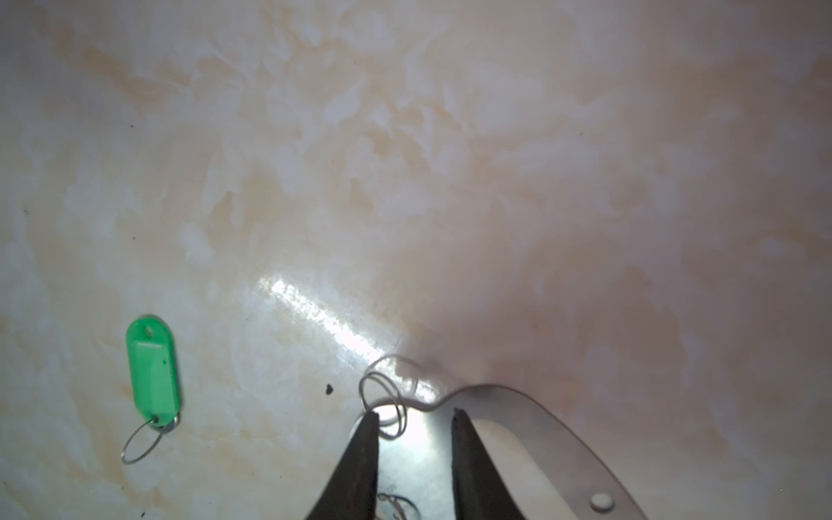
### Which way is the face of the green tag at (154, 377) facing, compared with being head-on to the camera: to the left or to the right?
to the left

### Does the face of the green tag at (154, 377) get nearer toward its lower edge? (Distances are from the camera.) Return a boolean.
false

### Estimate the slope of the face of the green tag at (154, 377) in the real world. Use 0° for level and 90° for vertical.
3 degrees

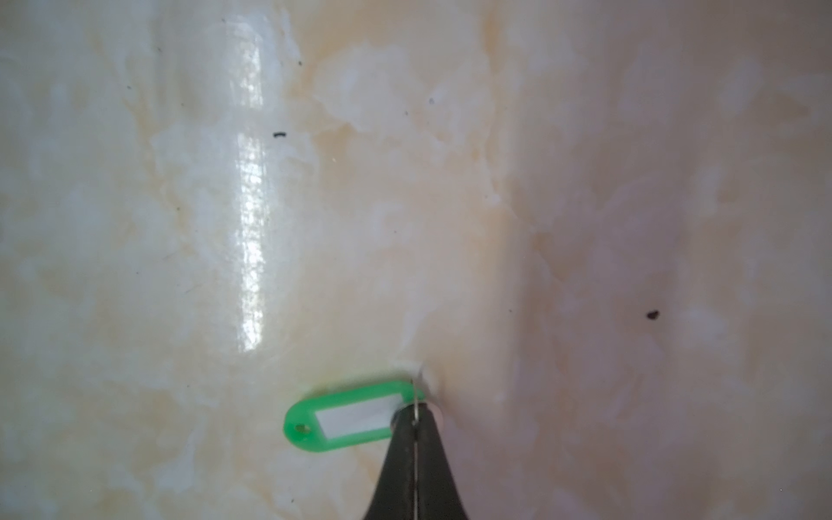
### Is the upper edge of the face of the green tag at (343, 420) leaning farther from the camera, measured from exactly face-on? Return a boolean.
false

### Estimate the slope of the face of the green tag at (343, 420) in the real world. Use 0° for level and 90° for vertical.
3 degrees

